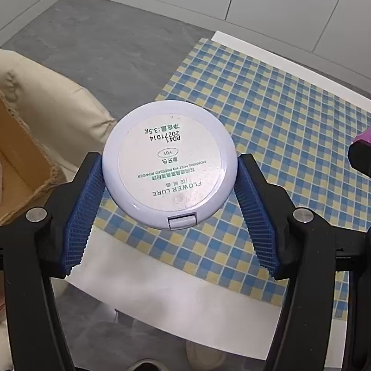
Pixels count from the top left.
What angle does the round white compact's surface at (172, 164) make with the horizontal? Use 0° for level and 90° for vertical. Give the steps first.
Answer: Normal (right, down, forward): [0.04, -0.17, -0.99]
Up: [0.19, -0.40, -0.90]
Result: 17 degrees
